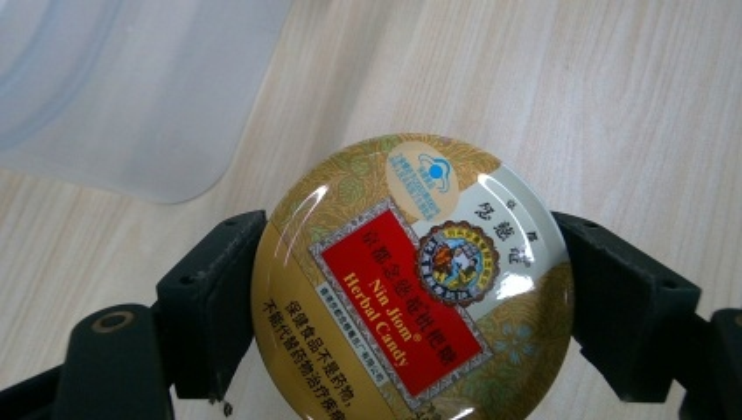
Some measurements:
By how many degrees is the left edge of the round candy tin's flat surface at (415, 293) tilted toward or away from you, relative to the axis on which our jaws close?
1° away from me
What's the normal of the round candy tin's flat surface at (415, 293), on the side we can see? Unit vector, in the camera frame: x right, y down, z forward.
[-0.01, -0.08, -1.00]
